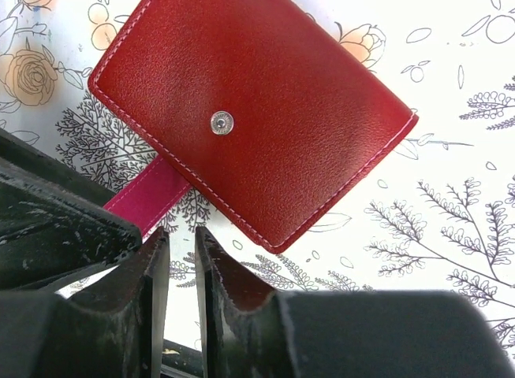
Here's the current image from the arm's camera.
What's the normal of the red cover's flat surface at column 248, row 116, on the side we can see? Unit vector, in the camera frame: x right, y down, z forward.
(0.02, 0.17, -0.98)
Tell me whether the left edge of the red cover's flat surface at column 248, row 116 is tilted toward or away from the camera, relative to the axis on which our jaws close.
away
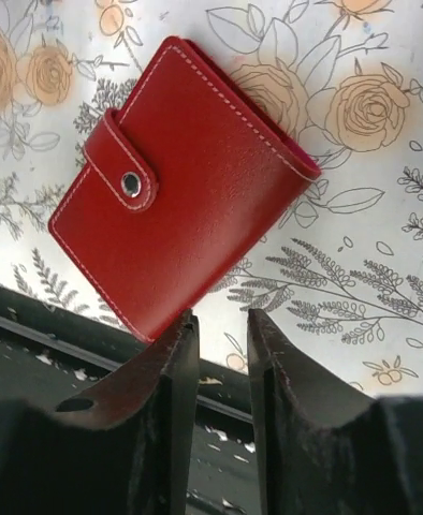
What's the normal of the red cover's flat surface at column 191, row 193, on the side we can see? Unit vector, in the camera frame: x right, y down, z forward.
(-0.44, 0.20, -0.87)
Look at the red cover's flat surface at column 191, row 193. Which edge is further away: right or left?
left
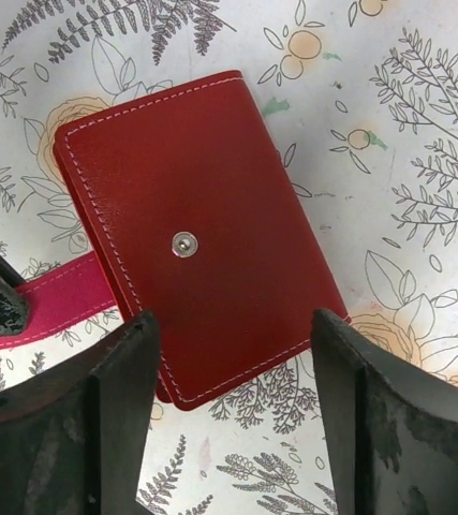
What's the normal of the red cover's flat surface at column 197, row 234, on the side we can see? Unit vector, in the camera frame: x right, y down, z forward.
(0.21, -0.10, -0.97)
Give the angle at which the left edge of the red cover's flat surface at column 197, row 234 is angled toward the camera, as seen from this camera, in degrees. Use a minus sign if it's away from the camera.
8
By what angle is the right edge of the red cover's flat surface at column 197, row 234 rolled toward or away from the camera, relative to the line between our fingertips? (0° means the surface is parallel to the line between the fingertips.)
14° away
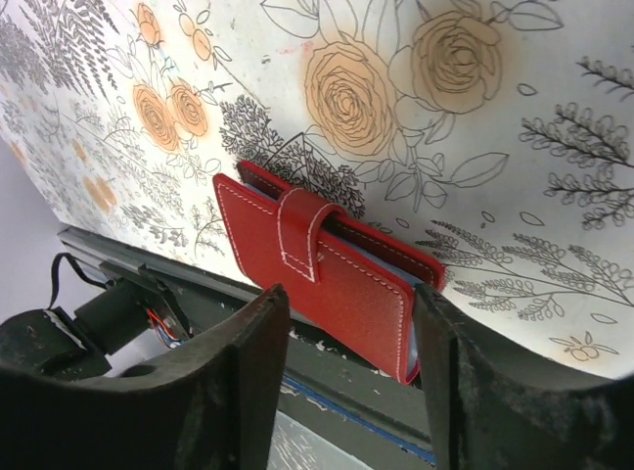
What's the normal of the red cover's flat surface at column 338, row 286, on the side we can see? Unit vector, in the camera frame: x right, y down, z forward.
(-0.66, 0.52, -0.54)
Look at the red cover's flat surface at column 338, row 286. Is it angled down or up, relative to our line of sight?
down
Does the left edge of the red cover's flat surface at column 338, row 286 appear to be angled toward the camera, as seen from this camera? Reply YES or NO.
NO
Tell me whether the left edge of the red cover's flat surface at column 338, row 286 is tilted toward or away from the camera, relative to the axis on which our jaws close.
away
